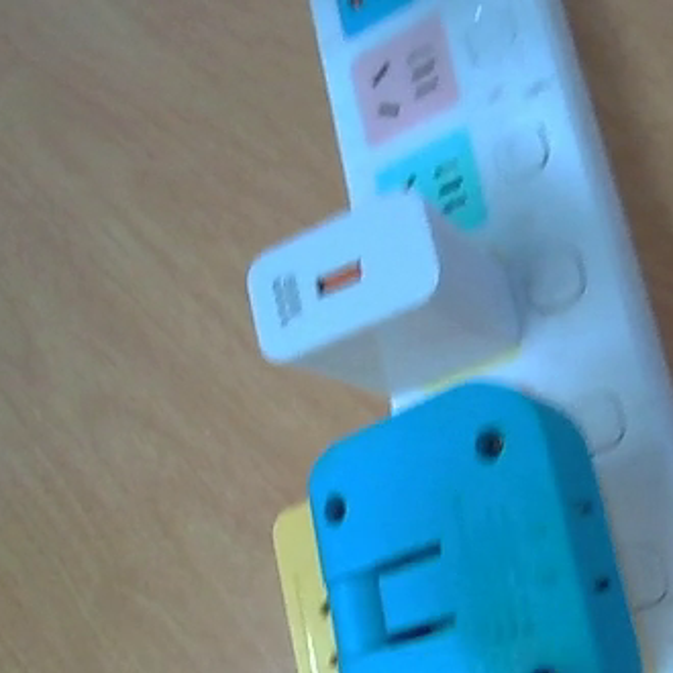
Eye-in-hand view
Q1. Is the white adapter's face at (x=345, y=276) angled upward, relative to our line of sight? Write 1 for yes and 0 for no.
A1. 1

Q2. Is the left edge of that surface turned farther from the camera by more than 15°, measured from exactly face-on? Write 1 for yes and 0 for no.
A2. 1

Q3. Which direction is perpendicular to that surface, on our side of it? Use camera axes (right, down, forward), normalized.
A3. (-0.55, -0.24, -0.80)

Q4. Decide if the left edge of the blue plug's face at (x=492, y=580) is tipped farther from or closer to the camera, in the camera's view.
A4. Farther.

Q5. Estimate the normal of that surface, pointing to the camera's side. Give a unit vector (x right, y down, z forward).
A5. (-0.68, -0.23, -0.69)

